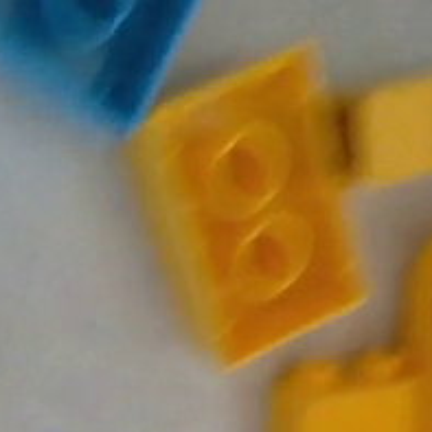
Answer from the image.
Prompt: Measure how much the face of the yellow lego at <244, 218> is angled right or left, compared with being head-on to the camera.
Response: right by 24 degrees

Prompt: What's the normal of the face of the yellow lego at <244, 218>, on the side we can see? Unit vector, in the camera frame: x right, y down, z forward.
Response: x=0.38, y=0.08, z=-0.92

